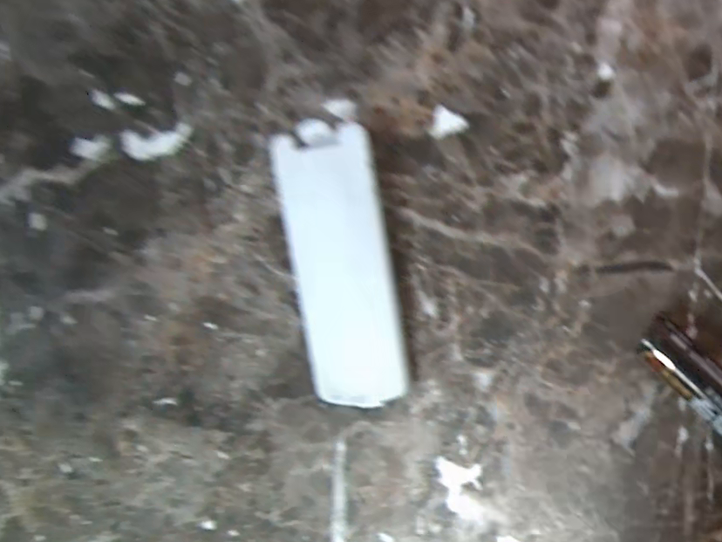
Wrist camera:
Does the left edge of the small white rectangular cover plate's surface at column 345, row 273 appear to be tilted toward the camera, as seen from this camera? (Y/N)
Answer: N
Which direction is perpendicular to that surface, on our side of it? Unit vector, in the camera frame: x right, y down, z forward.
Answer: [-0.51, 0.06, -0.86]
